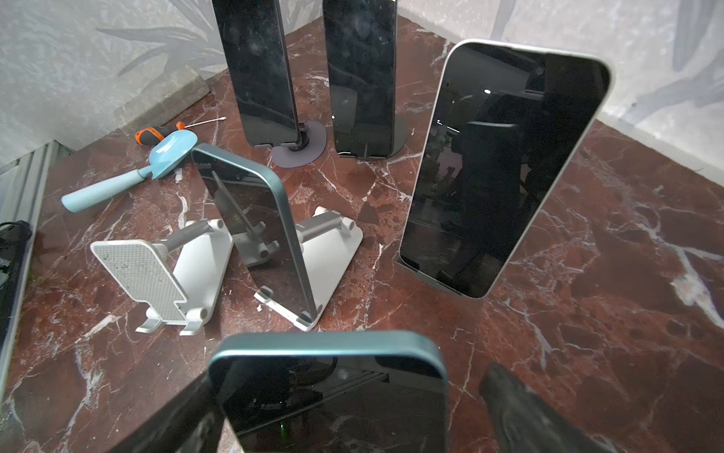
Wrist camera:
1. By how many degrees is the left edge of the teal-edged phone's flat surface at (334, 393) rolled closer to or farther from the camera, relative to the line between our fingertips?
6 degrees farther
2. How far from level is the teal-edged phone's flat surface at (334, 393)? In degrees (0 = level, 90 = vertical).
53 degrees
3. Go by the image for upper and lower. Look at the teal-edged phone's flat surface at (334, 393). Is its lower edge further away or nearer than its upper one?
further away
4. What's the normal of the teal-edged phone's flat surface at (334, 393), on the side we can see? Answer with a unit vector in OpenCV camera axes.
(-0.07, 0.38, -0.92)
